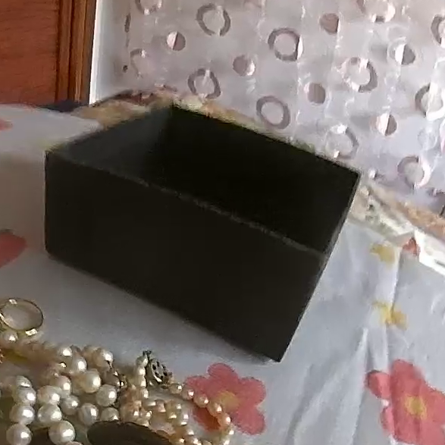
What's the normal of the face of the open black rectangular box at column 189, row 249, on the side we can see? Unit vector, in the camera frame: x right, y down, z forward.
[-0.38, 0.36, -0.85]

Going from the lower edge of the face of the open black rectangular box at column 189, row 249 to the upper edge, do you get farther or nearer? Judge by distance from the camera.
nearer

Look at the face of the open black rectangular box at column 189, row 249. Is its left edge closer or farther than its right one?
farther

